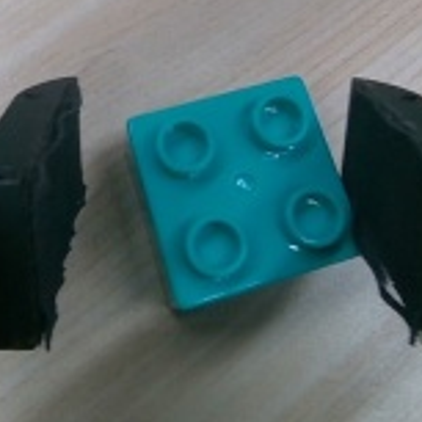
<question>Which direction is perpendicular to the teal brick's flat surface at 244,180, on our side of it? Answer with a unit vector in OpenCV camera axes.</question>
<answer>x=0.13, y=-0.13, z=-0.98</answer>
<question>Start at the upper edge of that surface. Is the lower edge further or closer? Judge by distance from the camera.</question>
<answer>Closer.</answer>
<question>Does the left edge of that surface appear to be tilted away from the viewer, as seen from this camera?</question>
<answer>No.</answer>
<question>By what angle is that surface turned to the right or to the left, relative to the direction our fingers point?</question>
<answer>To the right by 4°.</answer>
